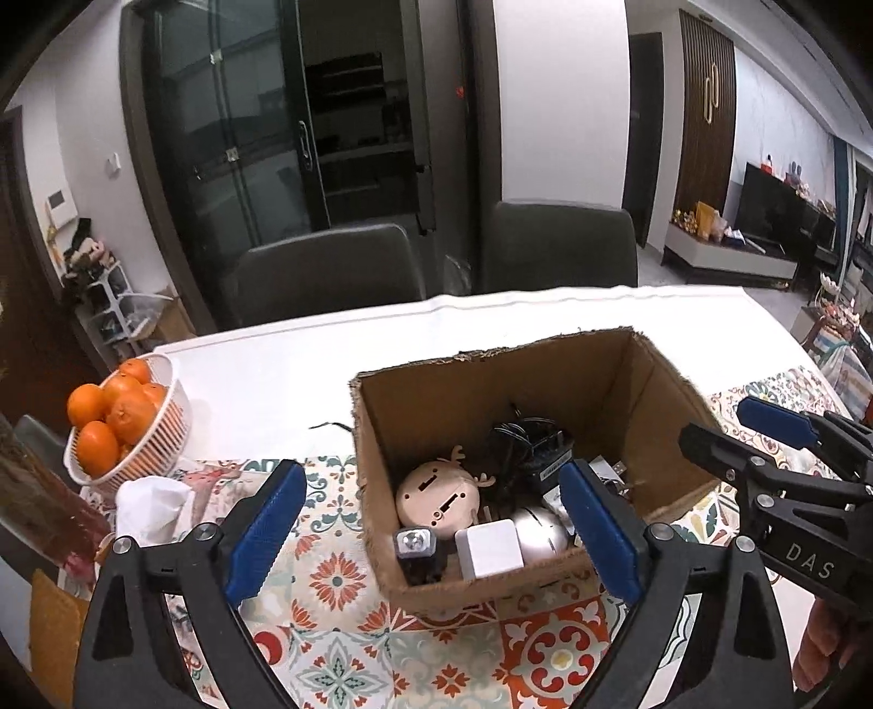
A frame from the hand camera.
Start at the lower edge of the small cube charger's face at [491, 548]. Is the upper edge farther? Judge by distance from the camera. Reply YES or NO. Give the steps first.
Normal (right, down, forward): x=-0.03, y=-0.76, z=-0.64
Result: YES
